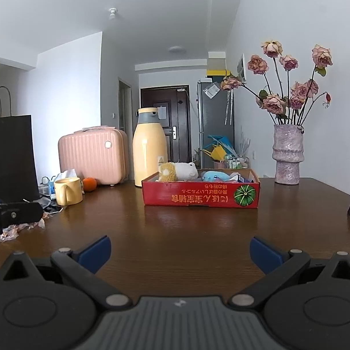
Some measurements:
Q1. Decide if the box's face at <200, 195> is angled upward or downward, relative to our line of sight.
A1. Down

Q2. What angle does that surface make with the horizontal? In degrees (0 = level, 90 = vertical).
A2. 88°

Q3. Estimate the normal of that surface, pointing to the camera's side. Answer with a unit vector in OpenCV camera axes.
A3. (-0.24, 0.21, -0.95)

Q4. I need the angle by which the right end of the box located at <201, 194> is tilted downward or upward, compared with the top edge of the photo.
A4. Down by 1°

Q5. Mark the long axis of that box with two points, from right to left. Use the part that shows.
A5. <259, 195> and <142, 193>

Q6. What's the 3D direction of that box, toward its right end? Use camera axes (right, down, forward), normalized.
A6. (0.97, 0.00, -0.22)

